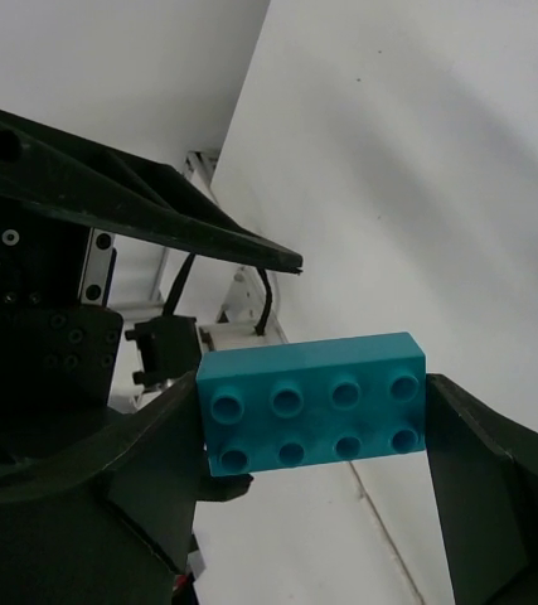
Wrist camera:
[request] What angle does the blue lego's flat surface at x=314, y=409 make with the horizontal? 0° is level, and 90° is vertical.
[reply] 59°
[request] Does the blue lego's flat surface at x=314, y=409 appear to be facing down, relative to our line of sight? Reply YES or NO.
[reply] YES
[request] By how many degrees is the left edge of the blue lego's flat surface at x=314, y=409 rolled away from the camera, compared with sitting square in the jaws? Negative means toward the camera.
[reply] -6
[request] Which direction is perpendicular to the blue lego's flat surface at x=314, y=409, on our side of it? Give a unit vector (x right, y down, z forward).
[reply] x=0.00, y=0.17, z=-0.99
